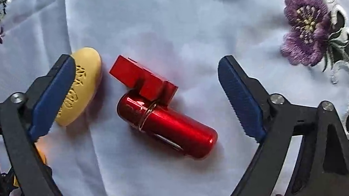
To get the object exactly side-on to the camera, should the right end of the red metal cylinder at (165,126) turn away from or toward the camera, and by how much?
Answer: turn it away from the camera by 4 degrees
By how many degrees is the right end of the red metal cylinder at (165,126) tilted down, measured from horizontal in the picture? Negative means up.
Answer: 26
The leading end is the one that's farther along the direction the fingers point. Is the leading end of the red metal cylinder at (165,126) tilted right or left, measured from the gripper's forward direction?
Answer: left
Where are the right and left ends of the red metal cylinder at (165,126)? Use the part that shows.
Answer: (213,146) and (119,100)
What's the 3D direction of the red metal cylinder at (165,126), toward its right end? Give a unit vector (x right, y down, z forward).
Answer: (0.89, 0.45, -0.10)
